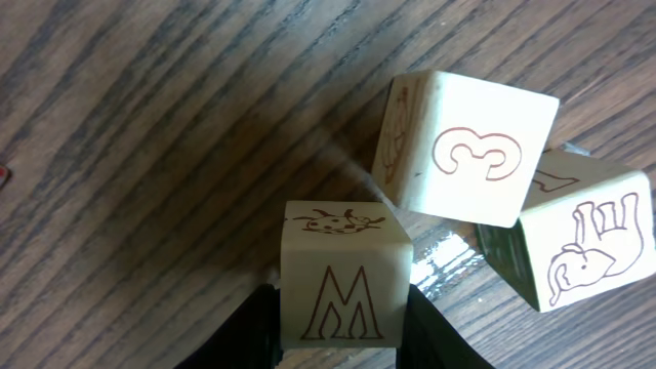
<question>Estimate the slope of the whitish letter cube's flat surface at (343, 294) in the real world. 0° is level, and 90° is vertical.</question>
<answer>6 degrees.</answer>
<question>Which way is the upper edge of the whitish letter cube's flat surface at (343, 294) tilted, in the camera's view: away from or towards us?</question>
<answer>Towards.</answer>
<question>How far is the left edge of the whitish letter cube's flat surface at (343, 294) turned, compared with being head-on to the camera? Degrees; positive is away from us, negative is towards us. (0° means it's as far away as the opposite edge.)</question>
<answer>-6</answer>
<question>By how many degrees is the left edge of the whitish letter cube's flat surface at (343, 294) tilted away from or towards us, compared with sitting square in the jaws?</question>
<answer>3 degrees towards.</answer>
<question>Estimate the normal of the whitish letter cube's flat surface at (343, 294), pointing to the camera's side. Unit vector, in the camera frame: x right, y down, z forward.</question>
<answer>x=0.04, y=0.18, z=-0.98</answer>
